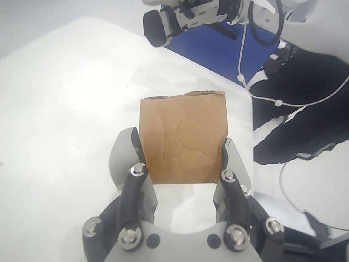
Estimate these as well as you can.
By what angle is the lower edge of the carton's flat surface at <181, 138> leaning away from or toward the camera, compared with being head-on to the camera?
toward by 15°

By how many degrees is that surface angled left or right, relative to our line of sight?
left by 8°

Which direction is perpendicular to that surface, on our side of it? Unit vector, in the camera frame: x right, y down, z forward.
x=-0.18, y=-0.30, z=-0.94

